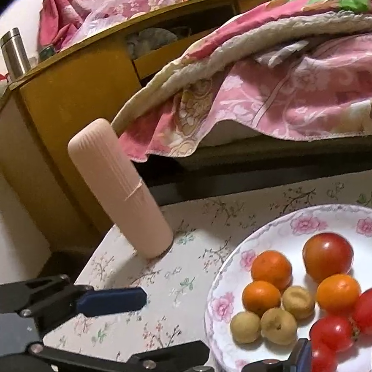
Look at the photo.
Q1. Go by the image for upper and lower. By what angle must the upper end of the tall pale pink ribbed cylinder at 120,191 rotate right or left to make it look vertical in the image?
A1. turn it 34° right

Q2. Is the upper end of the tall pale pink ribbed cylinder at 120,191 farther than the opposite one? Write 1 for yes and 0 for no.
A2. 0

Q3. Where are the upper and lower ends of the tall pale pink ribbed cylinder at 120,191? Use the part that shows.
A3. 82,129 and 164,251

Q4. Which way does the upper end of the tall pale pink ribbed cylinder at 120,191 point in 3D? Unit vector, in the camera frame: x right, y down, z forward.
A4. x=-0.47, y=-0.78, z=-0.42

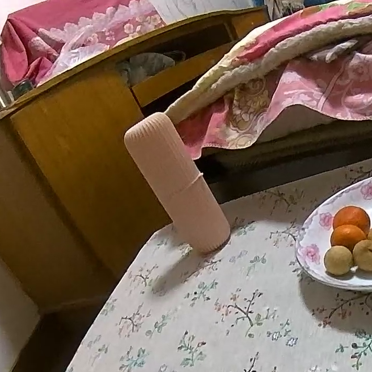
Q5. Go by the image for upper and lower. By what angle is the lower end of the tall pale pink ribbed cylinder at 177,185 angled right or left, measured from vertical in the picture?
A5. 32° right

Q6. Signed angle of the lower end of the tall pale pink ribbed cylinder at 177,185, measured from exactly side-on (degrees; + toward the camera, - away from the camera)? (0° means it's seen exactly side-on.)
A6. -18

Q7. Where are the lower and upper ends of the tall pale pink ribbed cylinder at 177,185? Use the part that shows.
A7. 217,247 and 138,123

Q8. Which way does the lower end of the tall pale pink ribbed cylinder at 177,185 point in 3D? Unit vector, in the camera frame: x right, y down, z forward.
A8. x=0.51, y=0.80, z=0.31

